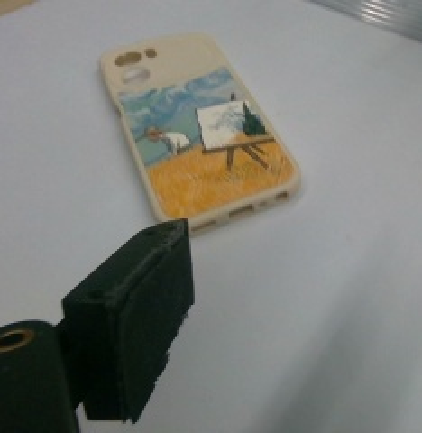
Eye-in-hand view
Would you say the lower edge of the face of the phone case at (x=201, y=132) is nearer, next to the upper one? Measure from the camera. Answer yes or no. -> Yes.
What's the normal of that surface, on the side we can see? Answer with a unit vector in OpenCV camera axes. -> x=-0.14, y=-0.58, z=-0.80
